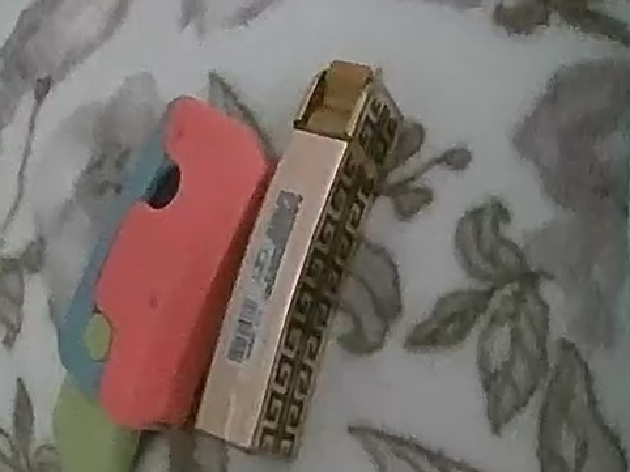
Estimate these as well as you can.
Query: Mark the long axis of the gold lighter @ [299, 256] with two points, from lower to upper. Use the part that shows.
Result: [241, 447] and [378, 71]
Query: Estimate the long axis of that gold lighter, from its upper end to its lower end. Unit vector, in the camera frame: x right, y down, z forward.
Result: (-0.38, 0.91, -0.19)
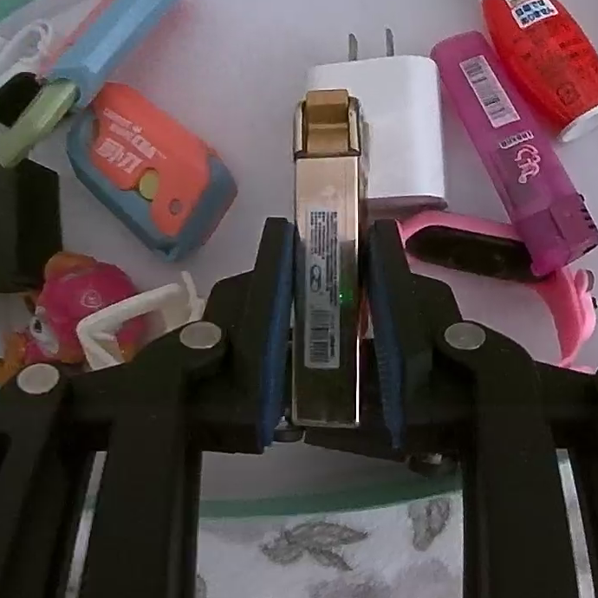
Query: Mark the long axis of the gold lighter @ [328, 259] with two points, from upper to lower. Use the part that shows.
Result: [328, 89] and [327, 426]
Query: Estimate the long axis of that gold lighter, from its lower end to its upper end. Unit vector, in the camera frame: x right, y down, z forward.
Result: (0.02, -1.00, 0.06)
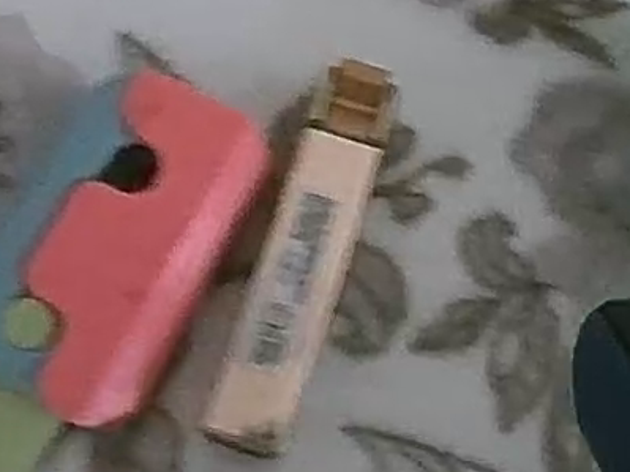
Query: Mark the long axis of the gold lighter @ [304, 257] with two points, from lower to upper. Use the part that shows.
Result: [237, 449] and [368, 64]
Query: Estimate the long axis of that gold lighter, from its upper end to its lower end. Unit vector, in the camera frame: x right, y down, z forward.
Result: (-0.30, 0.91, -0.27)
